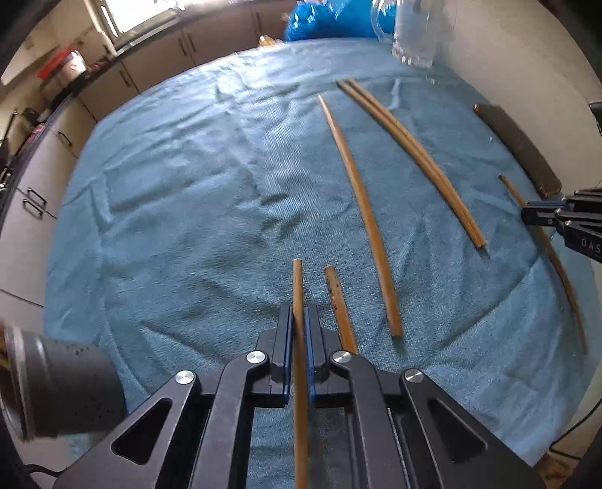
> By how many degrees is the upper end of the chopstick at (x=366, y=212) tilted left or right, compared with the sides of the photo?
left by 18°
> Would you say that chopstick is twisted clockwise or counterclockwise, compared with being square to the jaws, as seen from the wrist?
counterclockwise
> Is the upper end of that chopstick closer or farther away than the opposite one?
farther away
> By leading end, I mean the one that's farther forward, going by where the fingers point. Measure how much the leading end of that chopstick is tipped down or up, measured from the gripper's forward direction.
up by 52°
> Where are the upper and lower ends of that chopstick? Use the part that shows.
(x=319, y=94) and (x=398, y=336)
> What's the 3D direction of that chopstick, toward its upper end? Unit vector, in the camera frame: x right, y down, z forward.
(-0.15, -0.90, 0.41)
